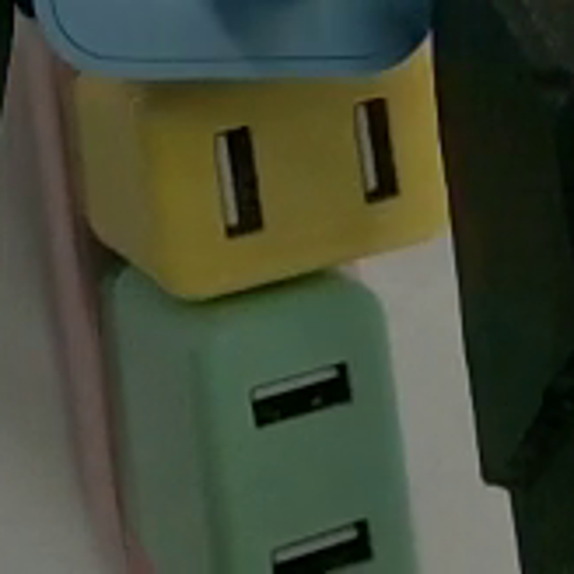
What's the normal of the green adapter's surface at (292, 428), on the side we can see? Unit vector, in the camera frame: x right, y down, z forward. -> [0.35, 0.18, -0.92]
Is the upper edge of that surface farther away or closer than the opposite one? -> closer
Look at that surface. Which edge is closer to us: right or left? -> left
